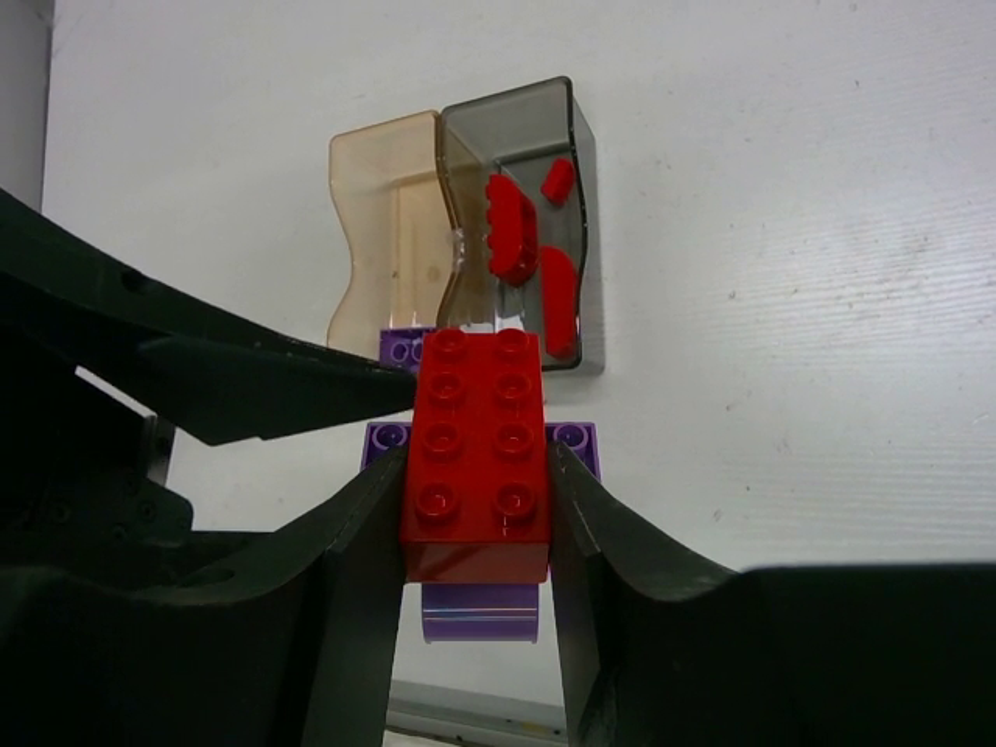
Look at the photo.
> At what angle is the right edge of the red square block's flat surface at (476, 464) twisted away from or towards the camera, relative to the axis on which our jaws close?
3° away
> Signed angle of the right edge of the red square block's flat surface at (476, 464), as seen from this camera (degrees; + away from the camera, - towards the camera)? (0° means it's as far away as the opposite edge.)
0
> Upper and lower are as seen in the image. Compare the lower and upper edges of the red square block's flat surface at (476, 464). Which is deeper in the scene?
Upper
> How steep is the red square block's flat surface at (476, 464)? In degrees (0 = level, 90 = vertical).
44°
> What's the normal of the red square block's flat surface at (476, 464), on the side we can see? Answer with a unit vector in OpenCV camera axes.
[0.03, -0.68, -0.73]
